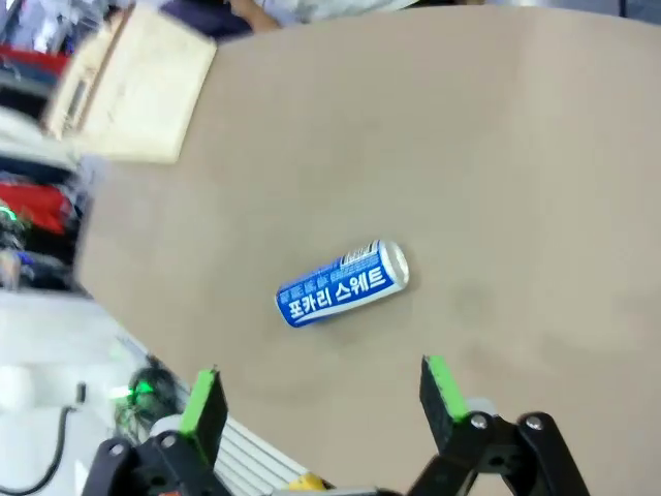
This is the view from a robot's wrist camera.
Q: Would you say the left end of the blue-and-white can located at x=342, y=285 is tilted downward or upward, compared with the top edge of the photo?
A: down
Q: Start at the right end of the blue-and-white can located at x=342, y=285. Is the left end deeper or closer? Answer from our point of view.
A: deeper
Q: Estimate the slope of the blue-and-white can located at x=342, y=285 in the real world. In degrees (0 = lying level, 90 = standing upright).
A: 2°
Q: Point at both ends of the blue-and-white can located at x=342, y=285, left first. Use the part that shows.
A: x=280, y=312 and x=405, y=258
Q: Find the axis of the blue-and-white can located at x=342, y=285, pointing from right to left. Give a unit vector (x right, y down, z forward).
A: x=-0.79, y=0.40, z=0.47
